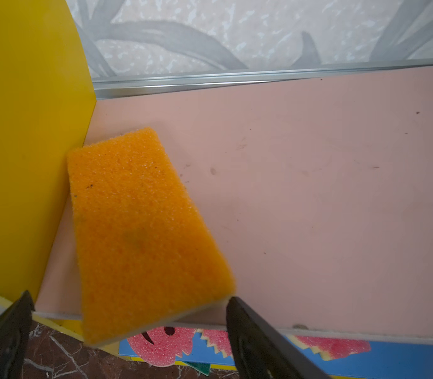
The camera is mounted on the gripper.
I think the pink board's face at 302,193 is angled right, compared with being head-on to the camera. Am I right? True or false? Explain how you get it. Normal (right, down, forward): x=0.16, y=-0.63, z=-0.76
Result: True
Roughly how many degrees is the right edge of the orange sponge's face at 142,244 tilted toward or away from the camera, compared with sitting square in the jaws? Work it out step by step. Normal (right, down, forward): x=0.20, y=-0.58, z=-0.79
Line between the fingertips: x=0.92, y=0.00, z=0.39
Result: 7 degrees toward the camera
